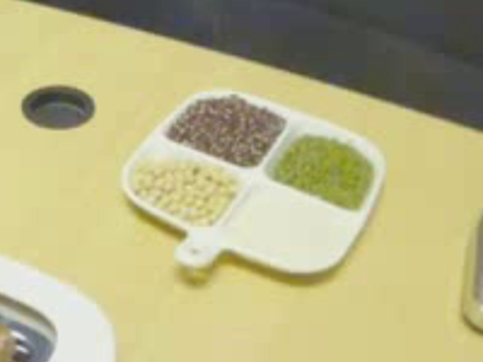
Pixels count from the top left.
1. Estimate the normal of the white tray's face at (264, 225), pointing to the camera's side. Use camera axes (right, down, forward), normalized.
x=0.16, y=-0.69, z=-0.70
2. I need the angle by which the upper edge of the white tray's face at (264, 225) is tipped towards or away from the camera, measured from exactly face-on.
Away by 41 deg
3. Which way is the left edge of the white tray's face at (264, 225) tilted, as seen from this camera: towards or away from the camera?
Towards
